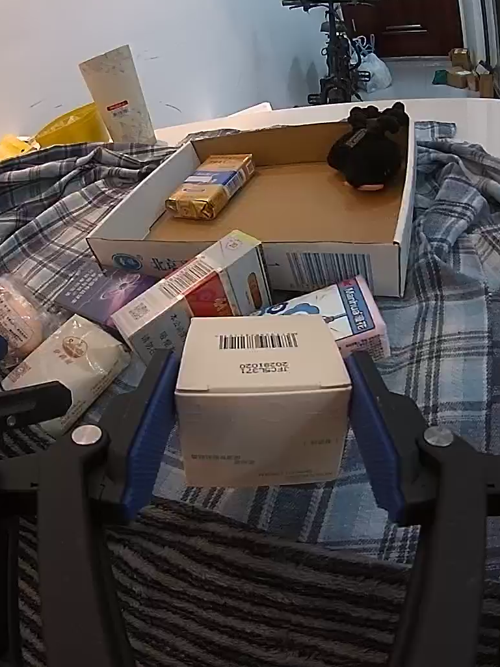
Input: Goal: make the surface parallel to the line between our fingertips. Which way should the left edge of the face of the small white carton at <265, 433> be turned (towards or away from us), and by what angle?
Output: 0°
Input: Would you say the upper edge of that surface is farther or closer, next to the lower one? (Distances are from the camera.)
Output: closer
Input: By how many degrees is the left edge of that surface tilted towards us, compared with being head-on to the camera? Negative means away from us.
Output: 2
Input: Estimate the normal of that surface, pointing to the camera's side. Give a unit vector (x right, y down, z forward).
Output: [-0.01, 0.40, -0.92]
